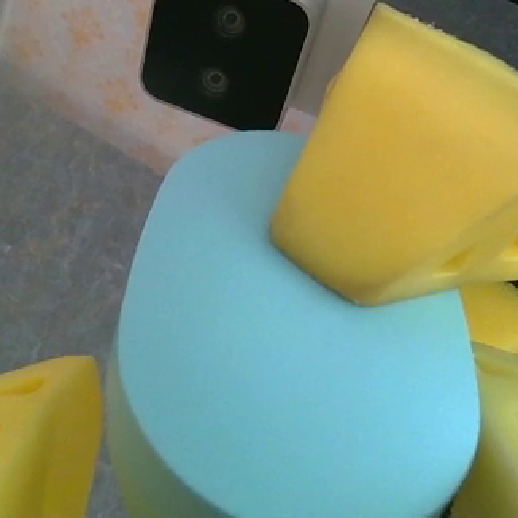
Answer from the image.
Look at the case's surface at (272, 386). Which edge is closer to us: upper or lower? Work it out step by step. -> Normal (right, down, forward): [0.15, -0.59, -0.79]
Result: the lower edge
